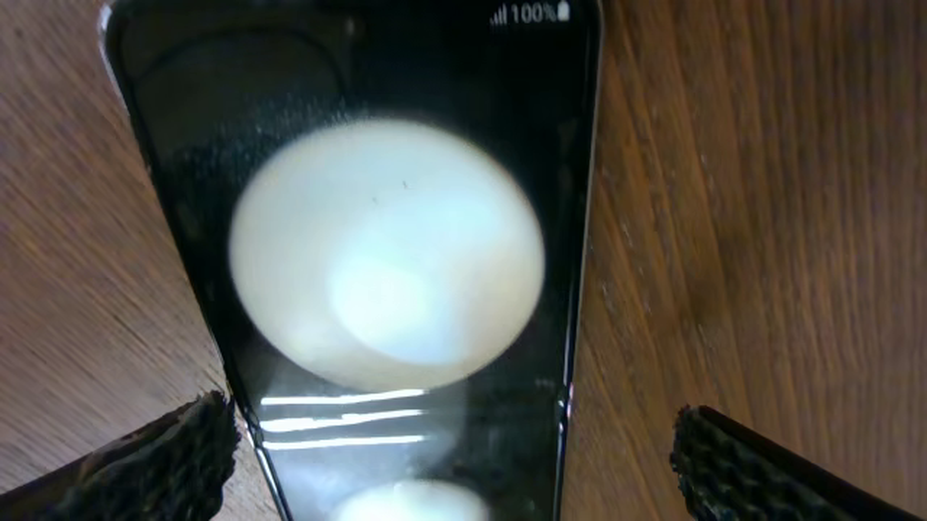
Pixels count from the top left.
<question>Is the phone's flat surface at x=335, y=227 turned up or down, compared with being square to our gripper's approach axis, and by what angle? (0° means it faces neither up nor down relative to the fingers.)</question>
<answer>1 degree down</answer>
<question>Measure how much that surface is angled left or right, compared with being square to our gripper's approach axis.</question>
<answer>4 degrees right</answer>
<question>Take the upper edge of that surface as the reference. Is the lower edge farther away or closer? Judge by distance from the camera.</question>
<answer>farther away</answer>
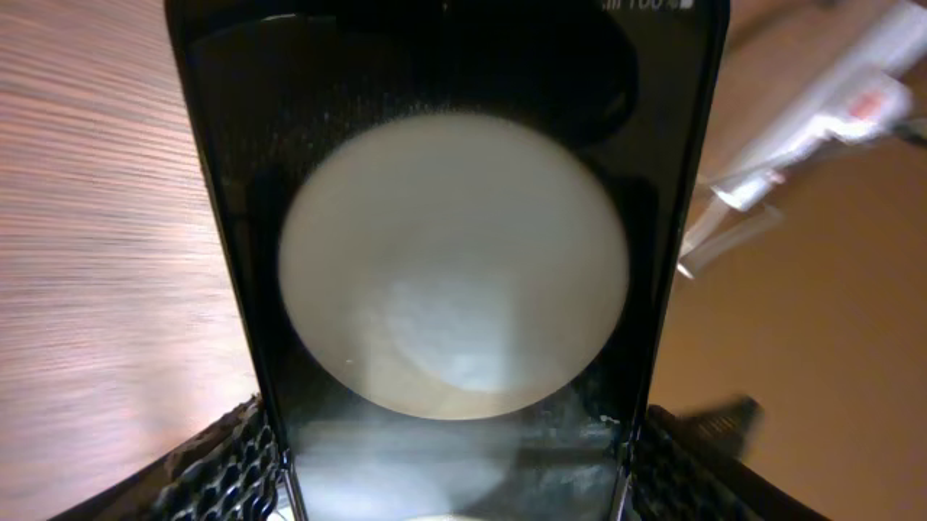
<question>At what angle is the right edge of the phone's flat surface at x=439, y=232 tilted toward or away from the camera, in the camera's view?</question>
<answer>2 degrees toward</answer>
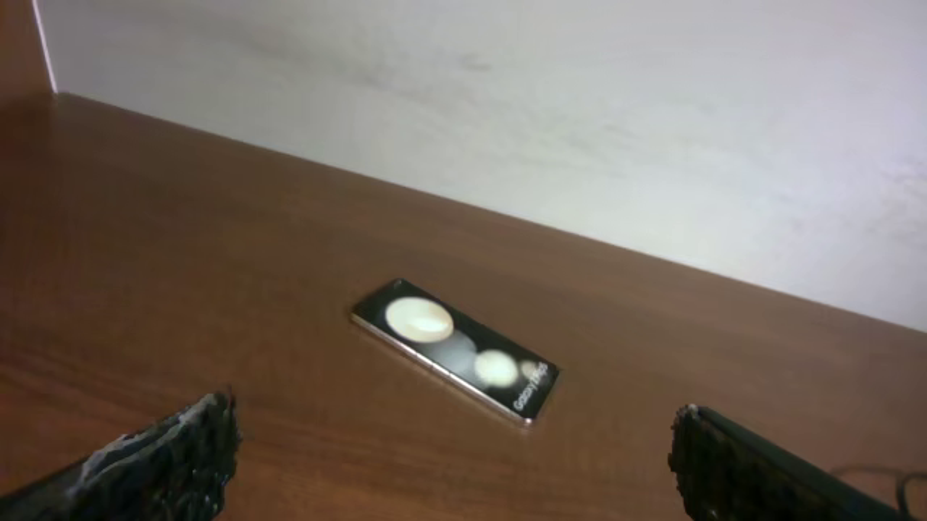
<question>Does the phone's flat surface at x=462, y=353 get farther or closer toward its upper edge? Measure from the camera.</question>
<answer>farther</answer>
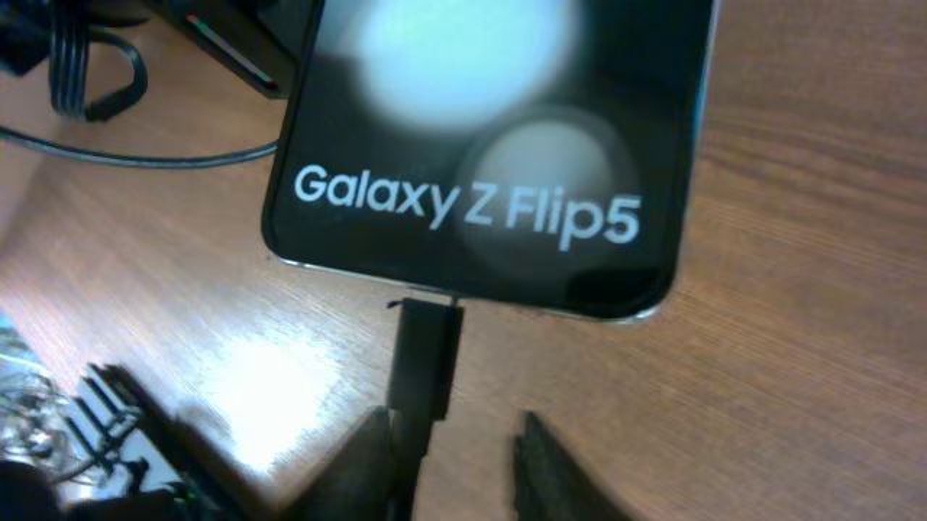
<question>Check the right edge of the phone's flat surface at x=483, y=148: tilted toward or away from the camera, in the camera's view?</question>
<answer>toward</answer>
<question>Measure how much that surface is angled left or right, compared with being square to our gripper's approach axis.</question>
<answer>19 degrees left</answer>
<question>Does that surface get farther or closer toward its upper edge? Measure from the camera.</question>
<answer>farther</answer>
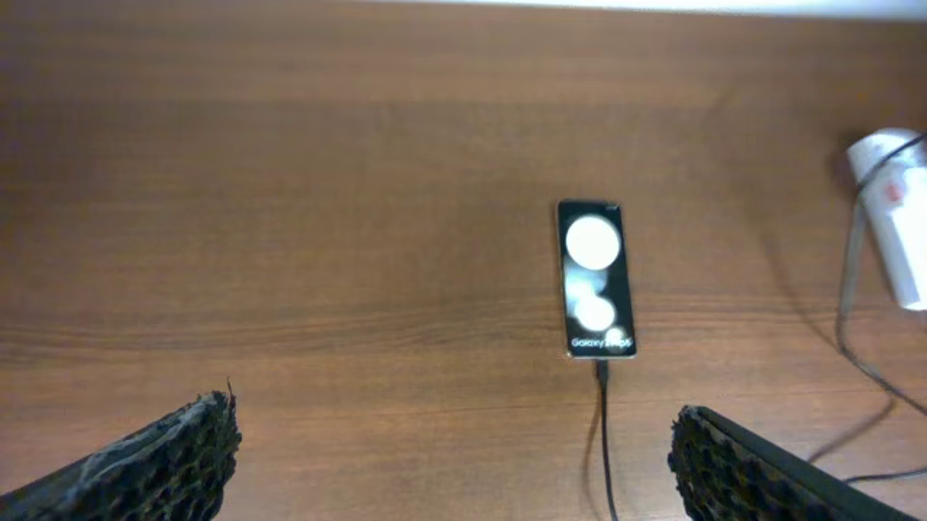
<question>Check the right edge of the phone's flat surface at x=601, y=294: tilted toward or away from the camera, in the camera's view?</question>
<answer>away</answer>
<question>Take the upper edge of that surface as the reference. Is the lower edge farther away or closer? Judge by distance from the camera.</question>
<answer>closer</answer>
